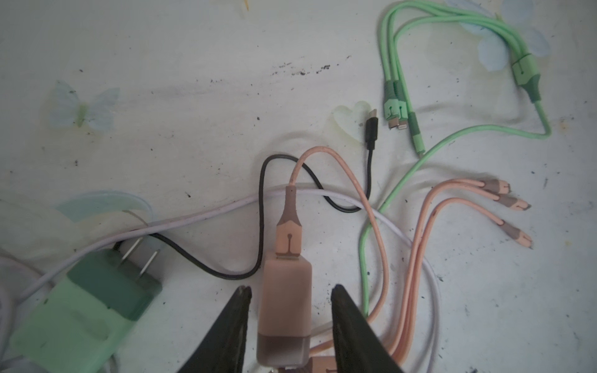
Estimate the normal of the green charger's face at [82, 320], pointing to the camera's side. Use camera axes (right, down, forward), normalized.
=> (0.27, -0.17, -0.95)
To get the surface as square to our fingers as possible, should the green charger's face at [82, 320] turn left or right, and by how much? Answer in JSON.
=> {"turn": "left", "degrees": 16}
